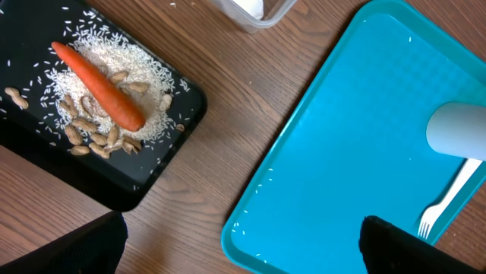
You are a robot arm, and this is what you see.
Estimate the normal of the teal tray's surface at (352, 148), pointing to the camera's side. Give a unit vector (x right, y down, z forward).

[0.08, 0.20, -0.98]

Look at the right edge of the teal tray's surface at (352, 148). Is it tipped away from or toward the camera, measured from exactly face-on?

Away from the camera.

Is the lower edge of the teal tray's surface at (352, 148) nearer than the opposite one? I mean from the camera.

No.

